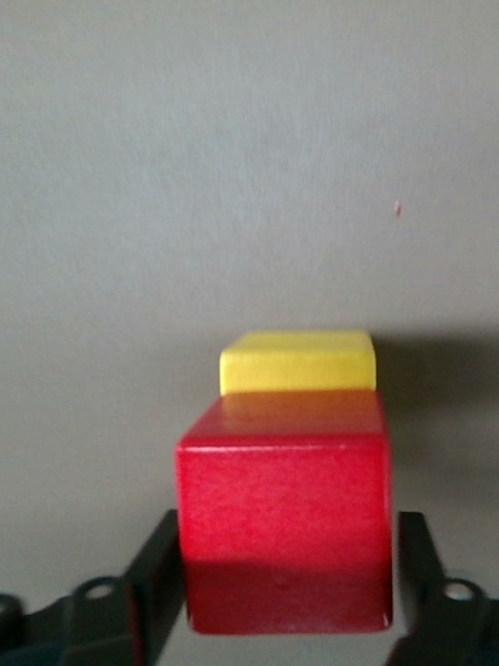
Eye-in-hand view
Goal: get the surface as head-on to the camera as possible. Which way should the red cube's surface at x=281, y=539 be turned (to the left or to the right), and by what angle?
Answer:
Turn it to the right by 6 deg.
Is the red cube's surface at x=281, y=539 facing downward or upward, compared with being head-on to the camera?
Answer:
Downward.
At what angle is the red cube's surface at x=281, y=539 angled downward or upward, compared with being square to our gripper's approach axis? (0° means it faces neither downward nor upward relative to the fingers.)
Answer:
Downward by 2 deg.
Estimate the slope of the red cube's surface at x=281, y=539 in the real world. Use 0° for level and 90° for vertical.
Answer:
2 deg.
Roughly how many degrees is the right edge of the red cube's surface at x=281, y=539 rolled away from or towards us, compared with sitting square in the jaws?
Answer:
0 deg.
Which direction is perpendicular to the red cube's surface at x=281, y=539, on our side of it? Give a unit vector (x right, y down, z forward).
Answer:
[-0.15, 0.13, -0.98]
